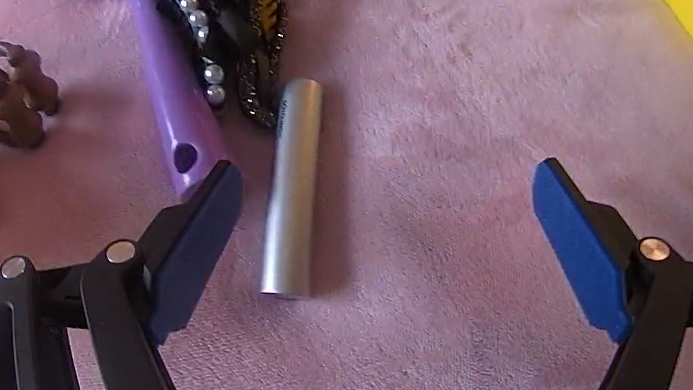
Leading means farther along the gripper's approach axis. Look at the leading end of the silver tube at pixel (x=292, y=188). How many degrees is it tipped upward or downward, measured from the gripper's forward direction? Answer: 37 degrees up
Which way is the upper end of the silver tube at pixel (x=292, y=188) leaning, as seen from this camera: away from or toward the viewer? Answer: away
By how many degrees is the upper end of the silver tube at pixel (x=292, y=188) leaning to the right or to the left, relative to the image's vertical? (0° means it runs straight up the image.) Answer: 5 degrees right
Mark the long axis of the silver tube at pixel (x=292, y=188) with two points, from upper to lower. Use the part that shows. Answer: (x=304, y=78) and (x=284, y=297)
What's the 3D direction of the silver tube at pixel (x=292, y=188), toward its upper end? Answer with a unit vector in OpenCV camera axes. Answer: x=0.04, y=-0.95, z=0.31
